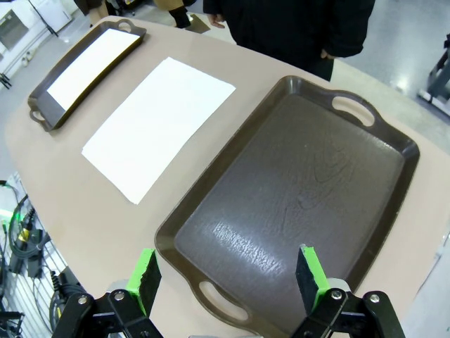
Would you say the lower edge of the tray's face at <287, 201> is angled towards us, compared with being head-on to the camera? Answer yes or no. yes
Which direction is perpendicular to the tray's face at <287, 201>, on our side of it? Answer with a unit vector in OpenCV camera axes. (-0.19, -0.41, -0.89)
